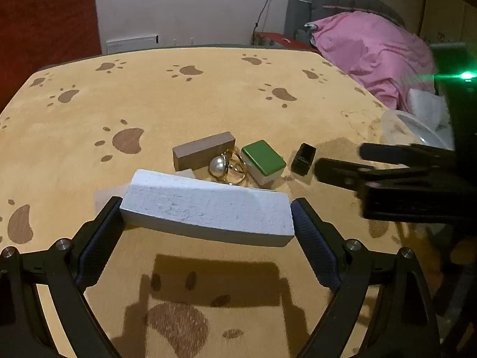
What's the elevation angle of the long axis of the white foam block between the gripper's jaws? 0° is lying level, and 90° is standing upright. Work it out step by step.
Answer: Ends: right (295,219); left (123,194)
Axis, left to right (right, down, forward): [0.98, 0.14, 0.13]
Up: [0.16, -0.61, -0.78]
Result: 1 degree.
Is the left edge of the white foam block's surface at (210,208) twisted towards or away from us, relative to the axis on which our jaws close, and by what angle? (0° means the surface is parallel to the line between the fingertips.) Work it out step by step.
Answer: Normal (right, down, forward): [0.19, -0.61, -0.77]
Line between the fingertips: [0.99, -0.01, 0.15]
Result: Towards by 4 degrees.
